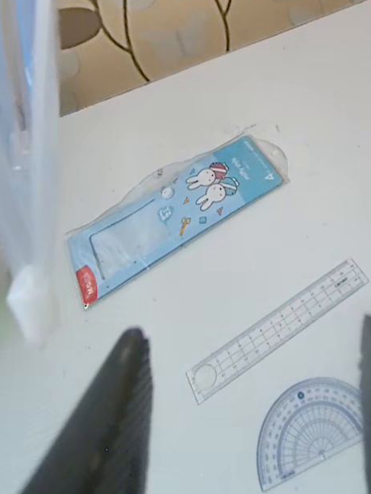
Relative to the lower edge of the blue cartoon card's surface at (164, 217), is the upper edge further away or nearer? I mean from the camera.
further away
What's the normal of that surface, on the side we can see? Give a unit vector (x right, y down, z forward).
[-0.30, -0.59, -0.75]
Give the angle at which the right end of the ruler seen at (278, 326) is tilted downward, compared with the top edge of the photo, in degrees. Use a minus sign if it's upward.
-36
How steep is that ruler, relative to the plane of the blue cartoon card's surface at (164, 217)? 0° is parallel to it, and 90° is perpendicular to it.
1°
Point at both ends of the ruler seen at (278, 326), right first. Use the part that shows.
(360, 267) and (191, 389)
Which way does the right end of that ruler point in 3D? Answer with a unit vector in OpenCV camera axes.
[0.87, -0.49, 0.05]
